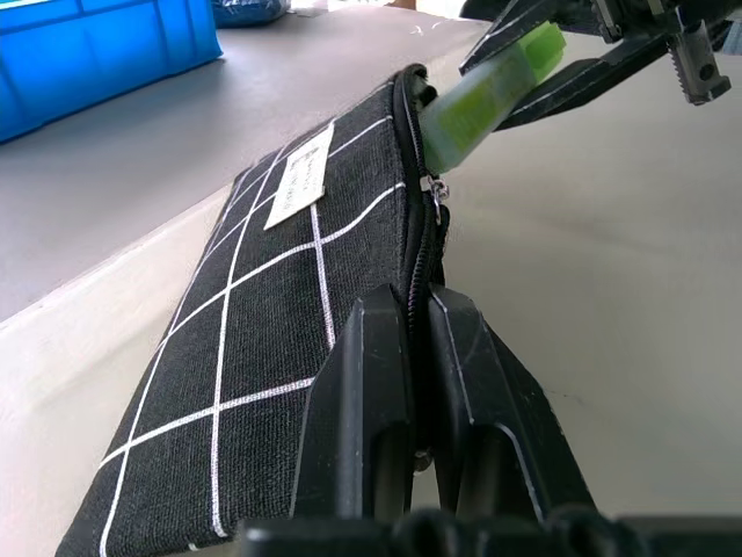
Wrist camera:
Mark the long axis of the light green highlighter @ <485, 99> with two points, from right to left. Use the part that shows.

<561, 31> and <419, 158>

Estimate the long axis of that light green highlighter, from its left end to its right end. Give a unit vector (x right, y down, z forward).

x=0.66, y=-0.66, z=0.36

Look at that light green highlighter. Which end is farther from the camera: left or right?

the right end

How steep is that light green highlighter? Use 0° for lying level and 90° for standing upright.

14°

